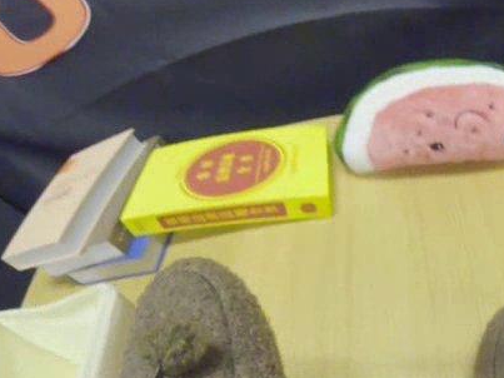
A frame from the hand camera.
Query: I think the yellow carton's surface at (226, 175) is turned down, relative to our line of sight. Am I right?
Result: no
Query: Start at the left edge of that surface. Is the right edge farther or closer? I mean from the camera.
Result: closer
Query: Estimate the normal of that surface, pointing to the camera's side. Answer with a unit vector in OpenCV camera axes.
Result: [-0.23, -0.72, -0.65]
